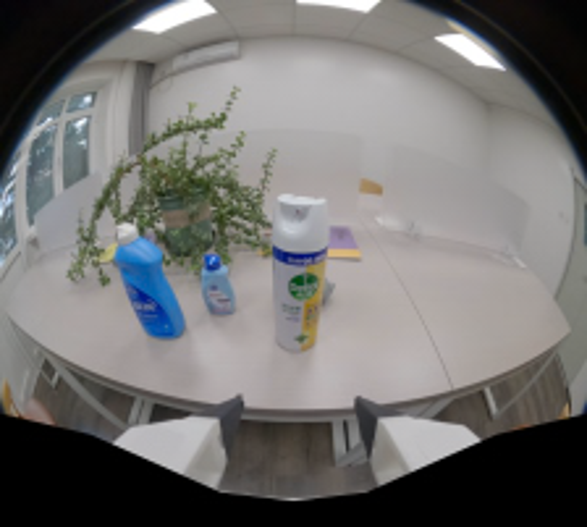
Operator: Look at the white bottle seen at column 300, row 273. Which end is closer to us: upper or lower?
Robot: the upper end
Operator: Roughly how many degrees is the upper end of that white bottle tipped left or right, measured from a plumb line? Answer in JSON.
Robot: {"direction": "none", "degrees": 0}
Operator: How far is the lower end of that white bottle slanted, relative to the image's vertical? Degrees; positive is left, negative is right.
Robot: 4
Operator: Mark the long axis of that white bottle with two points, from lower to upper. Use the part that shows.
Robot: column 295, row 350 and column 305, row 196
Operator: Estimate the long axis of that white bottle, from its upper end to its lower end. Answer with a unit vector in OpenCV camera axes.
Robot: (-0.04, 0.89, 0.46)
